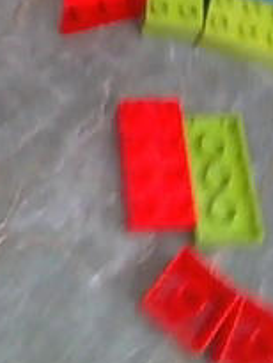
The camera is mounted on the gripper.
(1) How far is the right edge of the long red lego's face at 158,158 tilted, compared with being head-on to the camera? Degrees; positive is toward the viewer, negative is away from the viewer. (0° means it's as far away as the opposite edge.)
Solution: -14
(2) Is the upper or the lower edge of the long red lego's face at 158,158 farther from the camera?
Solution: Upper.
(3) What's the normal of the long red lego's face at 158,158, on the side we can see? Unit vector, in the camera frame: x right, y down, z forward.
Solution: [0.20, -0.26, -0.94]
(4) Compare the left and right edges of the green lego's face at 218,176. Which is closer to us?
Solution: Left.
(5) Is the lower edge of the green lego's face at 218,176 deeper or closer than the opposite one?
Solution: Closer.
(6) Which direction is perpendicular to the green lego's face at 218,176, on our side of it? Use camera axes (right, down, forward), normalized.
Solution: [0.19, -0.25, -0.95]
